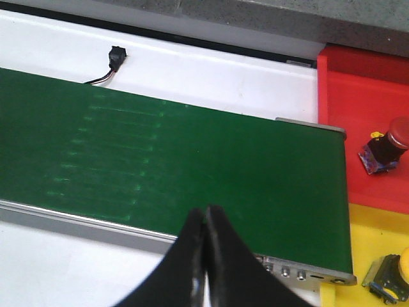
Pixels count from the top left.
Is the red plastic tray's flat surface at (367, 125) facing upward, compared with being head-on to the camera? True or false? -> True
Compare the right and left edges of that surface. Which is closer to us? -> Left
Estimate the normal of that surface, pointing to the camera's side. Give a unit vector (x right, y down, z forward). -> [0.07, -0.51, -0.86]
